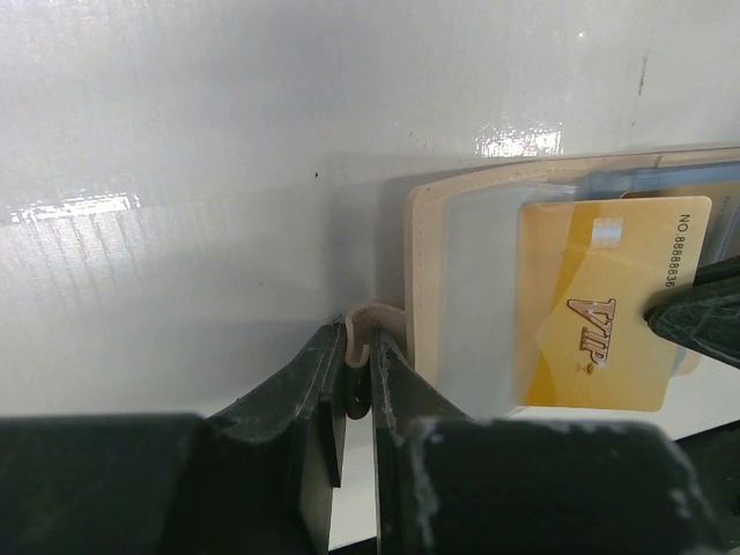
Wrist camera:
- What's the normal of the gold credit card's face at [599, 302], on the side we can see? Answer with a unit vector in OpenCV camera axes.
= [-0.18, 0.40, -0.90]
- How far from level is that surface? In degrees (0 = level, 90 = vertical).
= 27°
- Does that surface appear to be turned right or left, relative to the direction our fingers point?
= Left
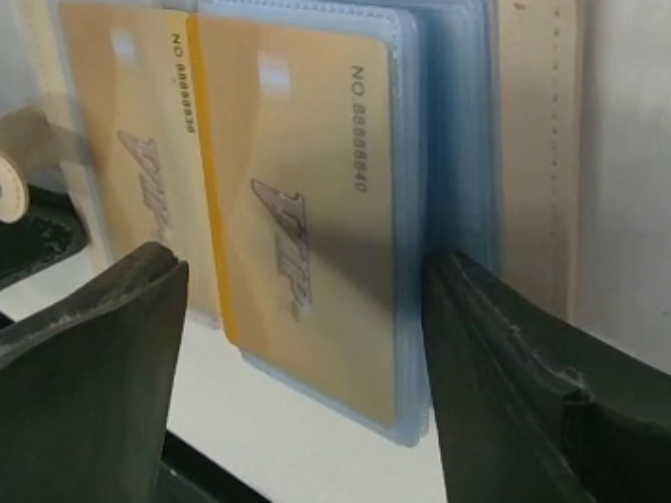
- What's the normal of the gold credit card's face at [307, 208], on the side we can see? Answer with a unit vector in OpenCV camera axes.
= [-0.65, 0.43, -0.63]
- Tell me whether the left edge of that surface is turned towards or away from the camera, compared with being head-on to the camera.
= Away
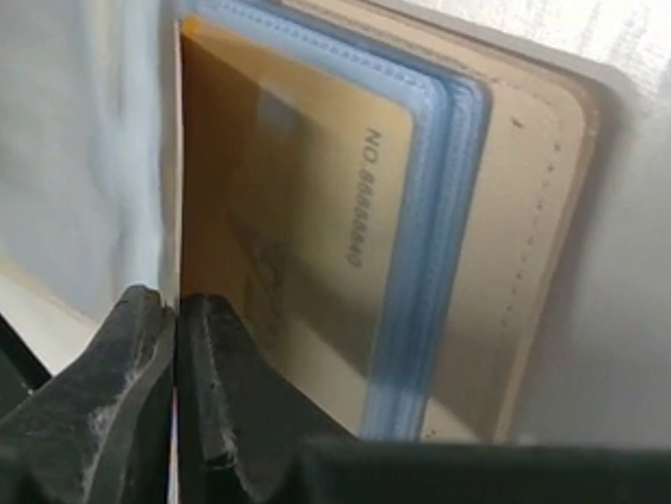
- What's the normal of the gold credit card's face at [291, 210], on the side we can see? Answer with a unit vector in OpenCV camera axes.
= [-0.67, 0.33, -0.67]
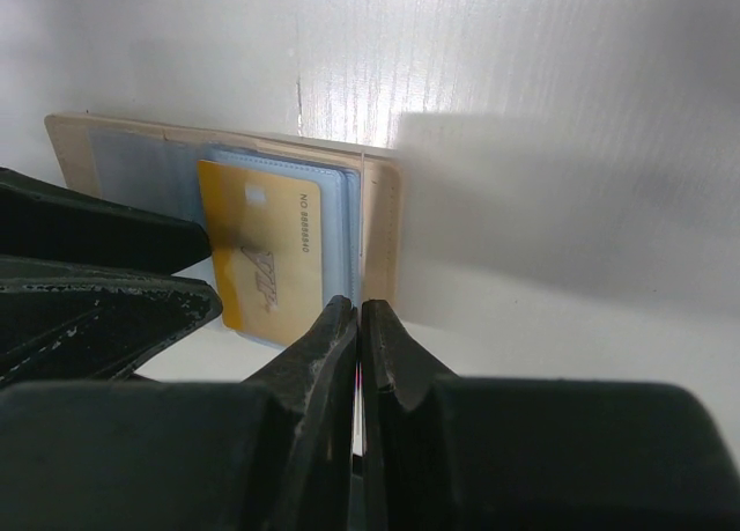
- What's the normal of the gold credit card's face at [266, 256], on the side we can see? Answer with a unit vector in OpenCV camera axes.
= [-0.34, 0.48, -0.81]
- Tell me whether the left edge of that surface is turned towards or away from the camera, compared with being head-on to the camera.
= Away
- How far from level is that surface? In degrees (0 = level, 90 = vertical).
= 1°
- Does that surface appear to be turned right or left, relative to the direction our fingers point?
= Left
